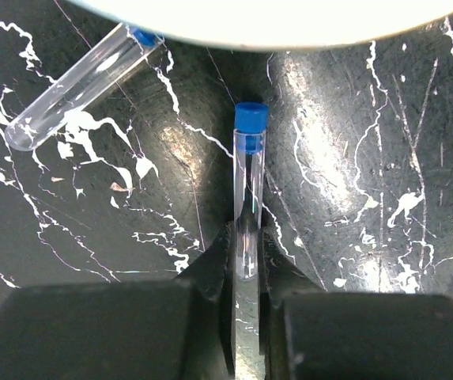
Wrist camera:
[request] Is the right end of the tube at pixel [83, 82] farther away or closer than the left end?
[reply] Closer
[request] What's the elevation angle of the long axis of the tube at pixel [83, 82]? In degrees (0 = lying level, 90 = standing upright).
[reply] 0°
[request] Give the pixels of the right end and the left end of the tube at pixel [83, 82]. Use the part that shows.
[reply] [150, 24] and [10, 146]
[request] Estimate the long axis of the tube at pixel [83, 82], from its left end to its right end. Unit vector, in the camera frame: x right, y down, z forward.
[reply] [0.80, -0.52, -0.30]
